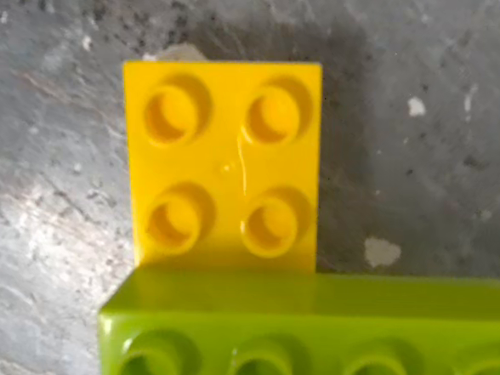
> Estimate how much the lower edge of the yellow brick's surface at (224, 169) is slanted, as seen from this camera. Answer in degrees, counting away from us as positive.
8
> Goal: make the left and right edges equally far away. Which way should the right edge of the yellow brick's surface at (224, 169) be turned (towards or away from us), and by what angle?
turn it away from us by 7°
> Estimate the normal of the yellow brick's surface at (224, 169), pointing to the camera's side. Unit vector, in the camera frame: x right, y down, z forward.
(-0.08, 0.17, -0.98)
